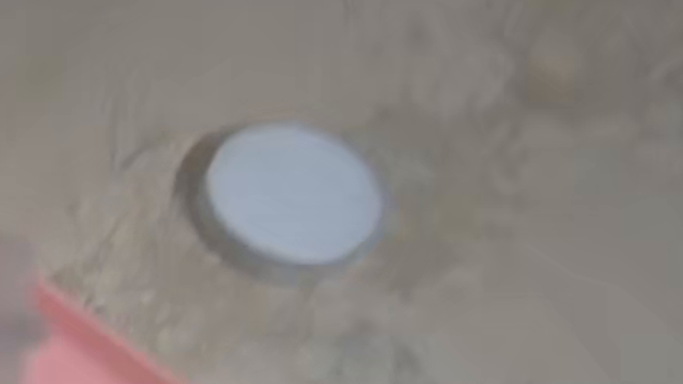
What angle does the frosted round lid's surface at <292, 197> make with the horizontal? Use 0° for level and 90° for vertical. 5°.
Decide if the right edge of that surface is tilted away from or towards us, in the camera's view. Away.
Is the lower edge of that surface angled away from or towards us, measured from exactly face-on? Towards.
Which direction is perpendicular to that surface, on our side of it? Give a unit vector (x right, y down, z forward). [0.30, -0.58, -0.75]
